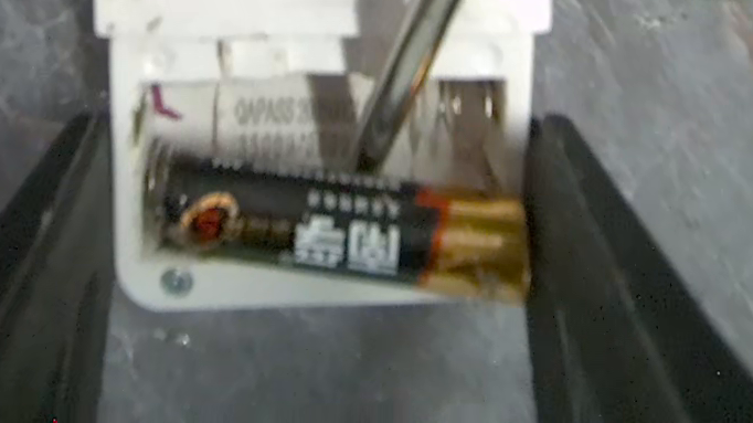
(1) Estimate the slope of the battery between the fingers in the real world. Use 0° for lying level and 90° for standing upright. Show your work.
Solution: Ends: right column 529, row 254; left column 139, row 198
Axis, left to right (right, down, forward): (0.99, 0.10, 0.06)
Up: (0.14, 0.55, -0.82)
Result: 8 degrees
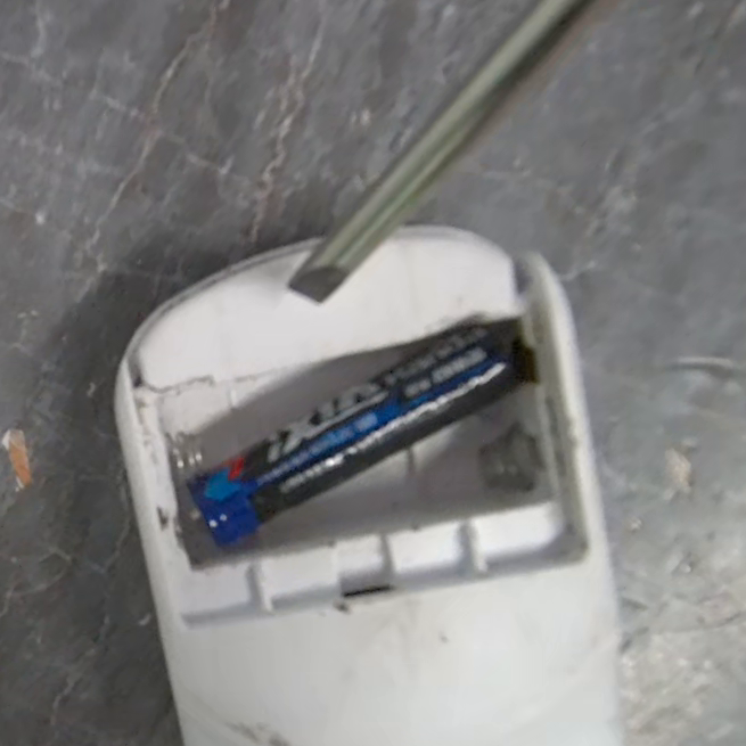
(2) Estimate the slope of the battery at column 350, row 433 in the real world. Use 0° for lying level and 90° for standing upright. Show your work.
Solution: Ends: right column 525, row 332; left column 202, row 518
Axis, left to right (right, down, forward): (0.86, -0.51, 0.11)
Up: (0.22, 0.01, -0.97)
Result: 4 degrees
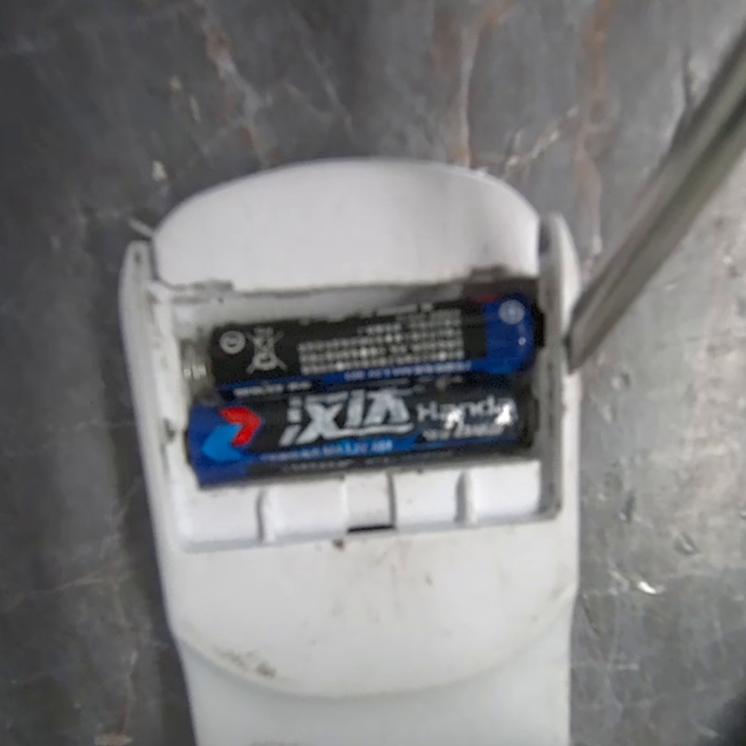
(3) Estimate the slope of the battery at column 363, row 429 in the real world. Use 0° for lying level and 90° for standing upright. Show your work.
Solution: Ends: left column 187, row 449; right column 534, row 409
Axis, right to left (right, down, forward): (-0.99, 0.10, -0.05)
Up: (-0.02, 0.09, -1.00)
Result: 4 degrees
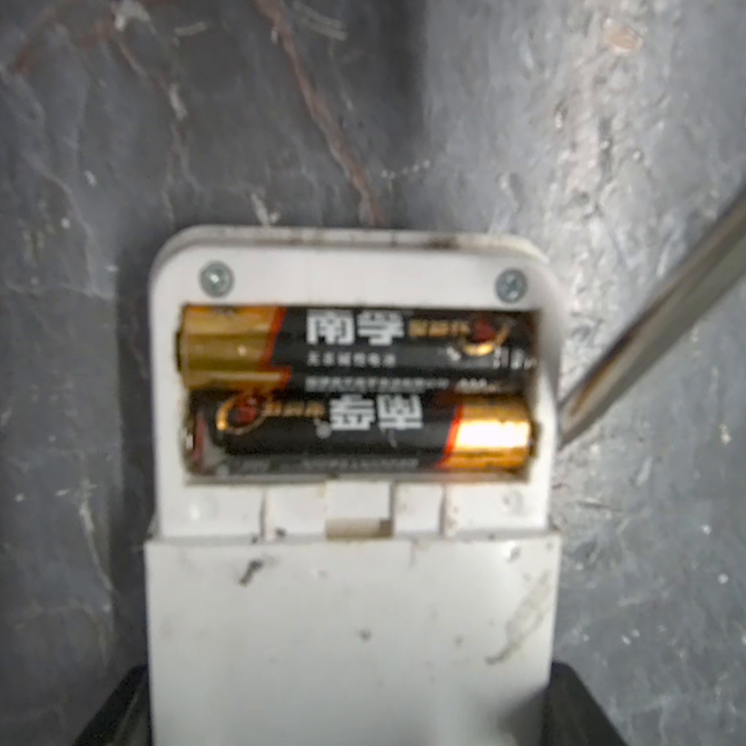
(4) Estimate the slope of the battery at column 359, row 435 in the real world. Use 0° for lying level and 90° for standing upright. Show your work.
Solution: Ends: right column 534, row 431; left column 186, row 439
Axis, left to right (right, down, forward): (0.99, -0.01, 0.16)
Up: (0.15, 0.22, -0.97)
Result: 1 degree
